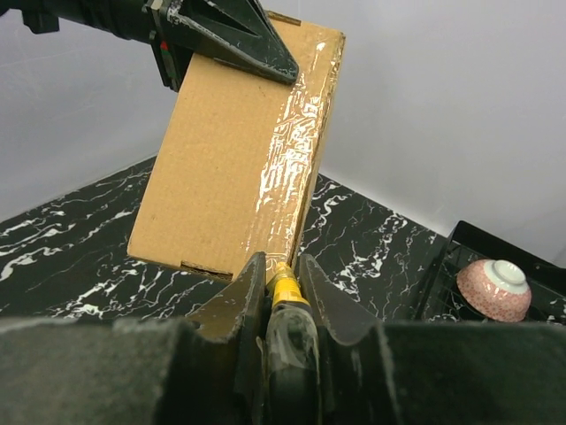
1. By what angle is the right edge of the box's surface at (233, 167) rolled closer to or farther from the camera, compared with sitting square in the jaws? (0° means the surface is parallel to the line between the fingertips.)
farther by 6°
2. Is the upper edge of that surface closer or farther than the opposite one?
farther
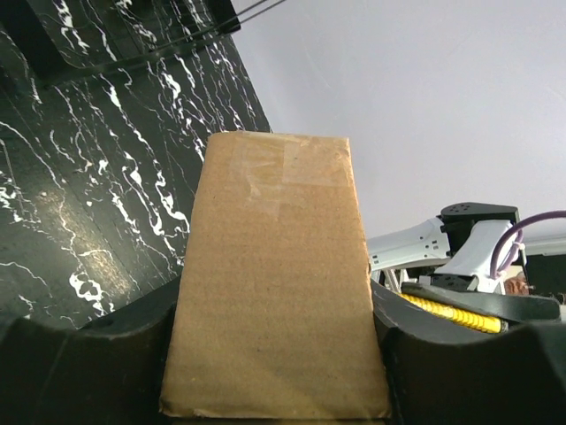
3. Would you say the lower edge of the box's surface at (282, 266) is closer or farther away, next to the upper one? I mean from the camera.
closer
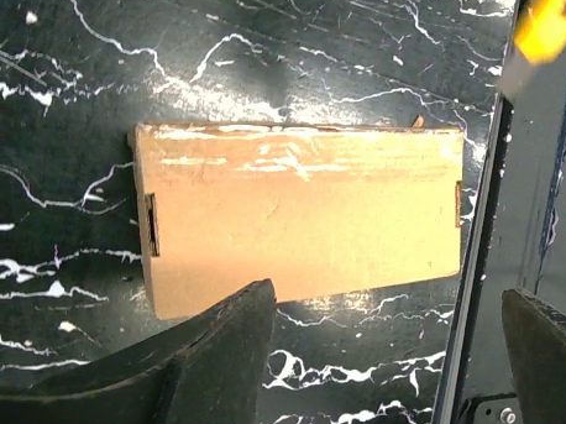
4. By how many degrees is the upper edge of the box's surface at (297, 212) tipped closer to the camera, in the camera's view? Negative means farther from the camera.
7
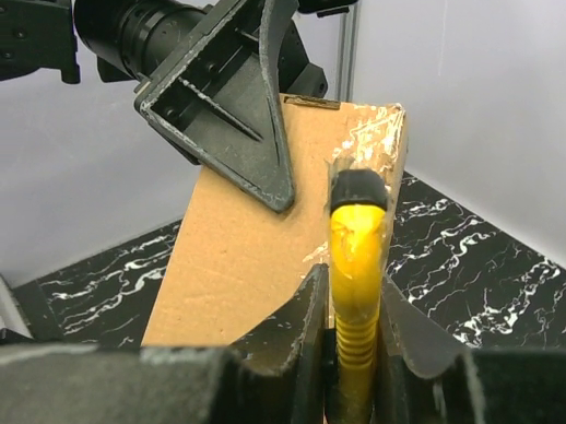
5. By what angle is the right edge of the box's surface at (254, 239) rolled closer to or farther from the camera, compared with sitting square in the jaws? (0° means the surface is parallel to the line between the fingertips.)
closer by 9°
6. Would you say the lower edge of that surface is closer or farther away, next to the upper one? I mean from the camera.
closer
